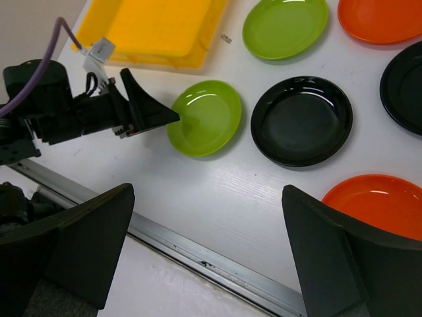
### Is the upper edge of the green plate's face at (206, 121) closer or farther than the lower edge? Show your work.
Normal (right, down, forward): x=-0.41, y=-0.27, z=-0.87
Result: Farther

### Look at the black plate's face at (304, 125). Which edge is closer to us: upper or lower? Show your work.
Normal (right, down, forward): x=-0.41, y=-0.28, z=-0.87
Result: Lower

